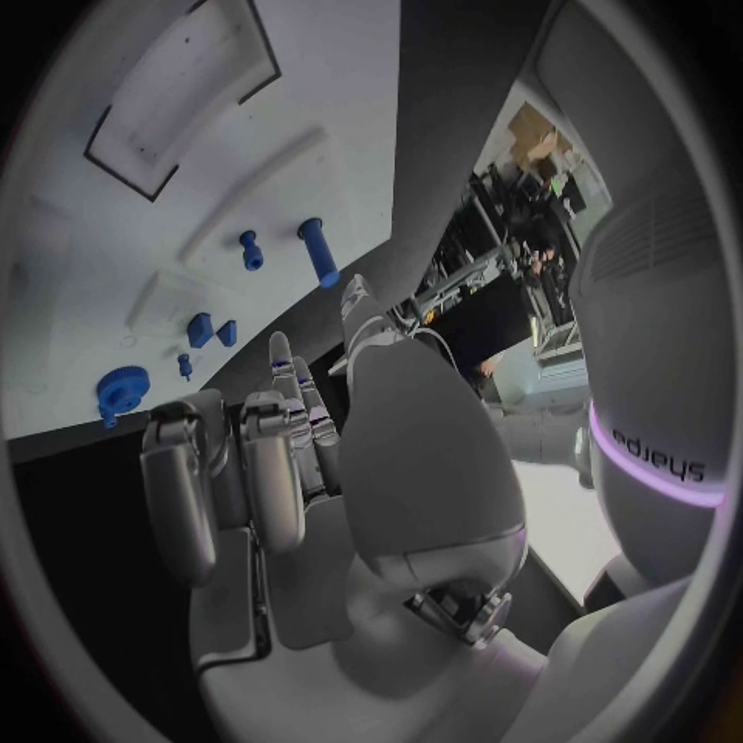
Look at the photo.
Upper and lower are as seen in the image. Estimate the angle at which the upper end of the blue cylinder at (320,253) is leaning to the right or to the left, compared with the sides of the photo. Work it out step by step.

Ends: upper (306,220); lower (333,285)
Result: 22° left

